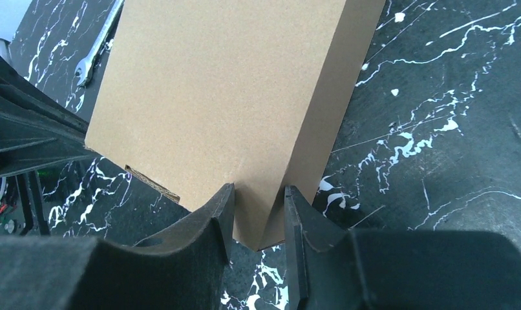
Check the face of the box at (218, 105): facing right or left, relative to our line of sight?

left

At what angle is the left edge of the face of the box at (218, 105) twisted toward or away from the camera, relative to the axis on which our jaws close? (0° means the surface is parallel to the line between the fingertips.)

28 deg away

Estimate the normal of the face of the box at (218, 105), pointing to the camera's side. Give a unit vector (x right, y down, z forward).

(-0.51, -0.10, -0.86)

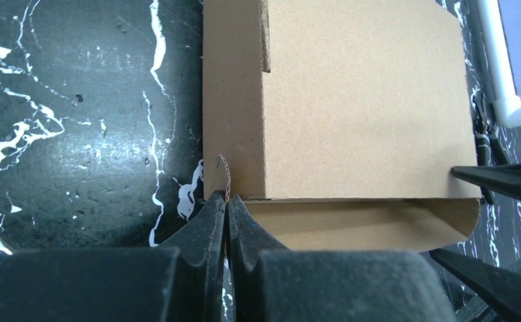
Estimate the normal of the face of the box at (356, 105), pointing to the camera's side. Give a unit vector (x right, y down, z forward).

(0.61, -0.11, -0.78)

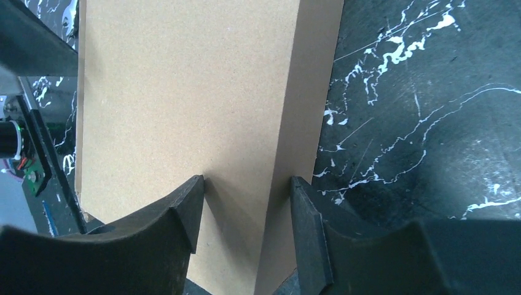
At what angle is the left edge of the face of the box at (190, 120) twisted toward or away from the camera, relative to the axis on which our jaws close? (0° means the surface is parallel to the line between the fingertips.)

33 deg away

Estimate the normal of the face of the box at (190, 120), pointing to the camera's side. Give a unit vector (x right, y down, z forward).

(-0.53, 0.06, -0.85)

